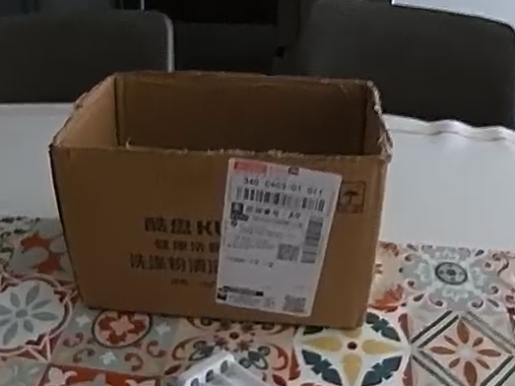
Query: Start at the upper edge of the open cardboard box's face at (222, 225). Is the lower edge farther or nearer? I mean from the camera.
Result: farther
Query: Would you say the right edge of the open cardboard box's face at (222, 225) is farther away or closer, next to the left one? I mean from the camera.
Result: closer
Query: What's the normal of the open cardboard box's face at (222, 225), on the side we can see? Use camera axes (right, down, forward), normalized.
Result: x=-0.10, y=0.52, z=-0.85
